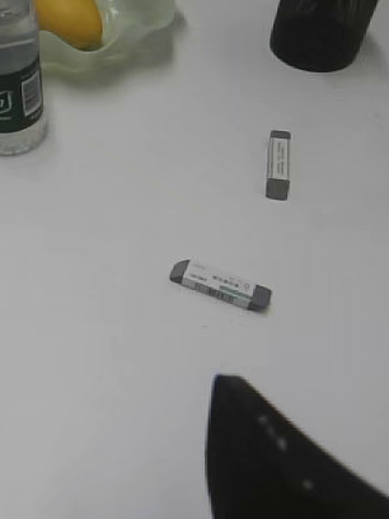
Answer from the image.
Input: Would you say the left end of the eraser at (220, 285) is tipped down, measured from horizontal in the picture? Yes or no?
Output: no
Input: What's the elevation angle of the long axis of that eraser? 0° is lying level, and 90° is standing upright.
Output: 0°
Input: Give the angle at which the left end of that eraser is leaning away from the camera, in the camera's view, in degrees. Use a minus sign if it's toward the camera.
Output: 5
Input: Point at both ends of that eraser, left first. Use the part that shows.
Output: (173, 266) and (268, 304)
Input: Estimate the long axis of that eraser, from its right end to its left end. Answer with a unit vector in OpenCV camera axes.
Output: [-0.92, -0.36, 0.13]
